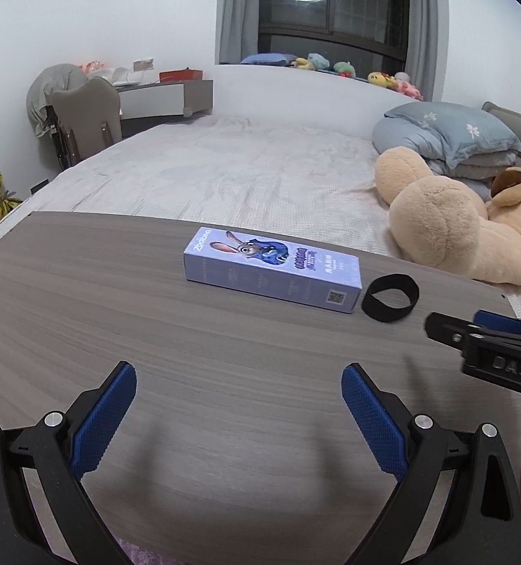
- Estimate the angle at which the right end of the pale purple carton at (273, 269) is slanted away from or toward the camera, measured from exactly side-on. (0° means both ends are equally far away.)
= 3 degrees toward
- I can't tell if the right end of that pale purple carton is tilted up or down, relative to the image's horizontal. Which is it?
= Down
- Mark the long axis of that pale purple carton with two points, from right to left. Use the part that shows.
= (361, 288) and (183, 252)
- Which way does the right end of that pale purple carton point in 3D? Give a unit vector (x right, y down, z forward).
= [0.98, 0.20, -0.09]
